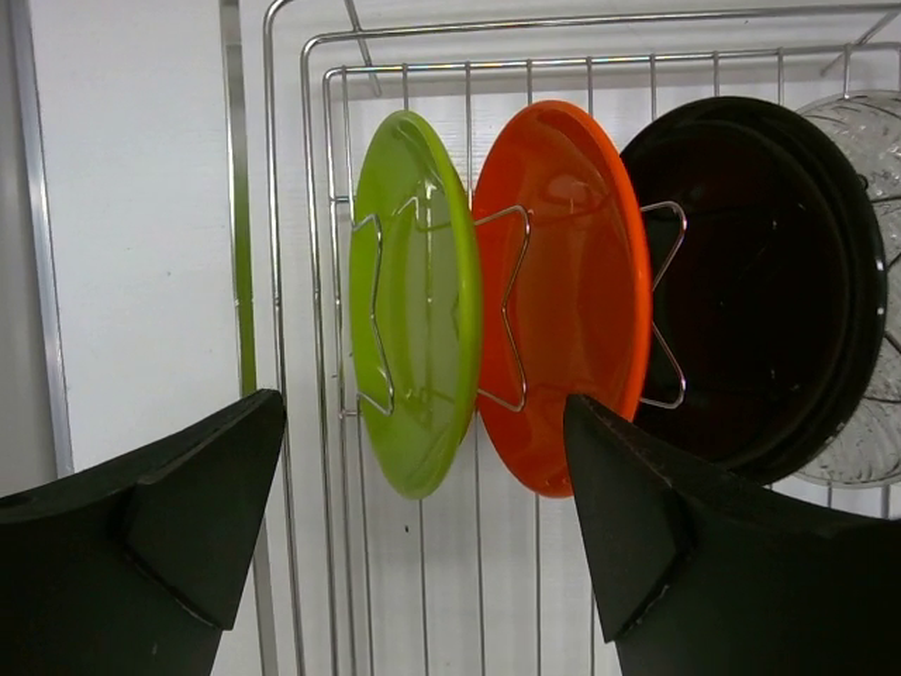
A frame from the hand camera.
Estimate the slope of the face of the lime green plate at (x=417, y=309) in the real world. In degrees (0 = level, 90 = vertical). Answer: 62°
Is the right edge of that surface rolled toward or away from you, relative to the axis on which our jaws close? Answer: Toward
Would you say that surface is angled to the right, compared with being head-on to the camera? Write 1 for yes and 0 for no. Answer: 0
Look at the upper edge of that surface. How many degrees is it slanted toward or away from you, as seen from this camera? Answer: Toward by 6°
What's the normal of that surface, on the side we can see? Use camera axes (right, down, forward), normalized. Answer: (-0.90, 0.06, -0.43)
